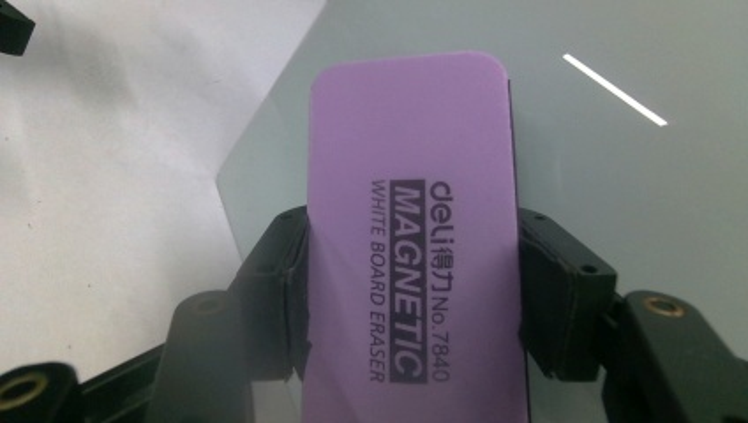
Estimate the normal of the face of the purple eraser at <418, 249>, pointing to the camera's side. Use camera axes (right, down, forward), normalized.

[-0.19, -0.22, -0.96]

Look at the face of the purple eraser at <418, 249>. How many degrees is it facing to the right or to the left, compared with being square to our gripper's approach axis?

13° left

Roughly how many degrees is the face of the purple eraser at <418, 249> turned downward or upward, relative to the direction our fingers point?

31° up

